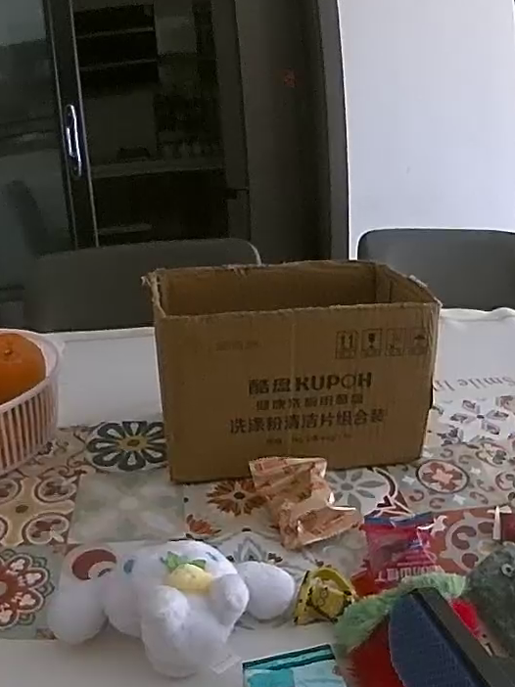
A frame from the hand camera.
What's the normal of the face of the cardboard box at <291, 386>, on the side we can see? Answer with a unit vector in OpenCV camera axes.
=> x=0.17, y=0.38, z=-0.91
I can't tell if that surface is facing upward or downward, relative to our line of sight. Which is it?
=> downward
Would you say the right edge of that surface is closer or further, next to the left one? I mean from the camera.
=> further
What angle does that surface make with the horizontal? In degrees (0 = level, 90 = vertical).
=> 89 degrees
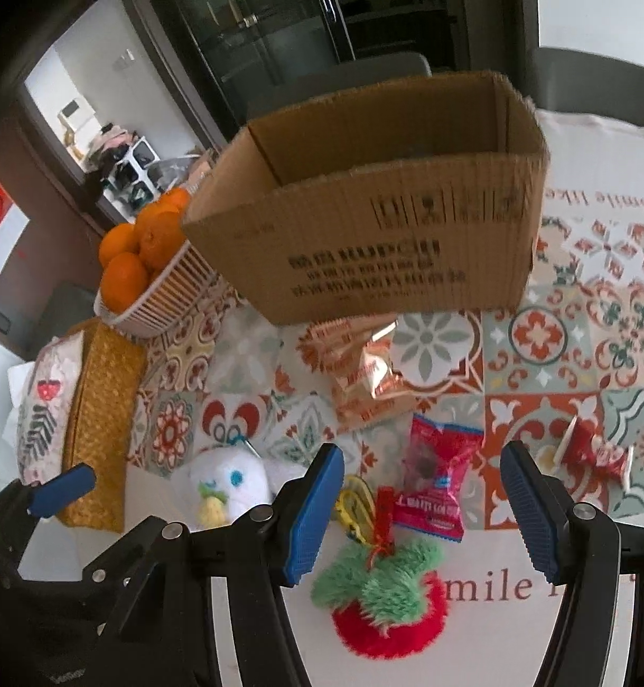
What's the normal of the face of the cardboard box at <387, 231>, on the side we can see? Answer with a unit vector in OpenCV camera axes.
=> x=-0.13, y=0.91, z=-0.39
